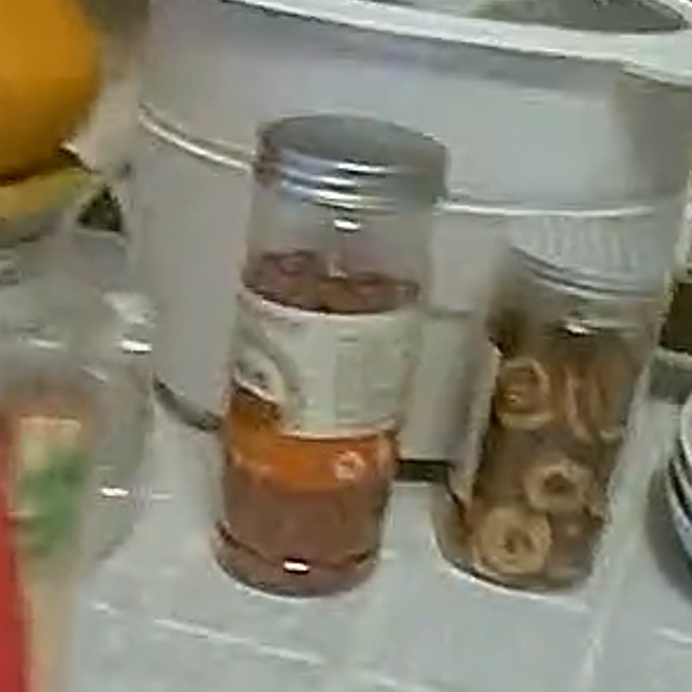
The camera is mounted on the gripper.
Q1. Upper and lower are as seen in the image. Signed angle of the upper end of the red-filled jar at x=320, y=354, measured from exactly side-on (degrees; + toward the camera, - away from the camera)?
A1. 22

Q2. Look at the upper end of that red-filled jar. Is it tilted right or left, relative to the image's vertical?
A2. Right.

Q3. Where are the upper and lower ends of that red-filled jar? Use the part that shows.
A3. x=366, y=117 and x=278, y=592

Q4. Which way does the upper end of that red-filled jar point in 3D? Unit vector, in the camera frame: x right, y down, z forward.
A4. x=0.17, y=-0.92, z=-0.35

